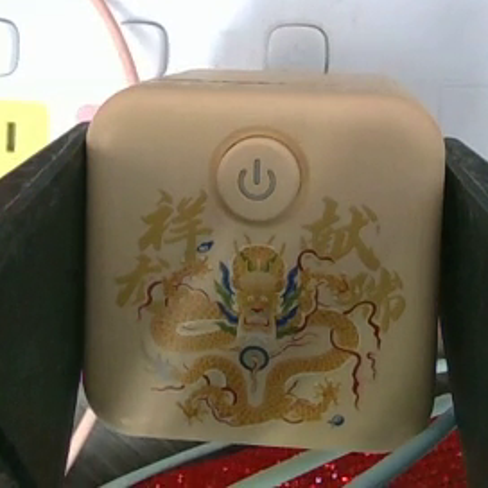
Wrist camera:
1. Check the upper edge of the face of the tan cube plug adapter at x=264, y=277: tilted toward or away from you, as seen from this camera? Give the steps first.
Normal (right, down, forward): (-0.10, 0.23, -0.97)
Result: toward
